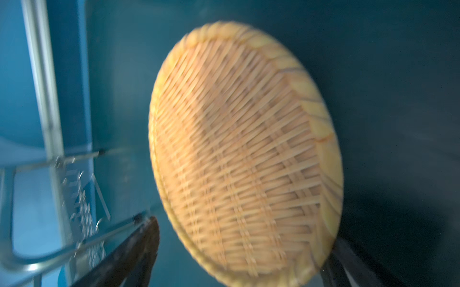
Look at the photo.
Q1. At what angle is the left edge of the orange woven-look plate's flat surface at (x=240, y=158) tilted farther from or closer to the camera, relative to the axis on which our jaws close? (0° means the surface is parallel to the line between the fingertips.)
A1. Farther from the camera by 38°

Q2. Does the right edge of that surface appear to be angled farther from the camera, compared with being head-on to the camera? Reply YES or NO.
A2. NO

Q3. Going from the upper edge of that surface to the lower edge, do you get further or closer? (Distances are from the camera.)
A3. Further

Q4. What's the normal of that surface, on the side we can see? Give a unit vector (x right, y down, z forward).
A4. [-0.63, 0.12, -0.77]

